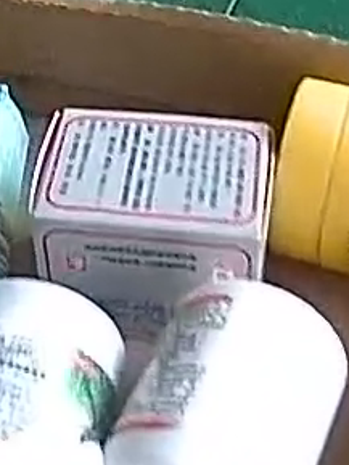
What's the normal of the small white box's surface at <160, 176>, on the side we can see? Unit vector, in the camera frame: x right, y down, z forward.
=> [0.01, -0.69, -0.72]
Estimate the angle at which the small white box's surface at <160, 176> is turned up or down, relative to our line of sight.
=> up by 47 degrees
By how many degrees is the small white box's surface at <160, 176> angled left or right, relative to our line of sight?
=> 0 degrees
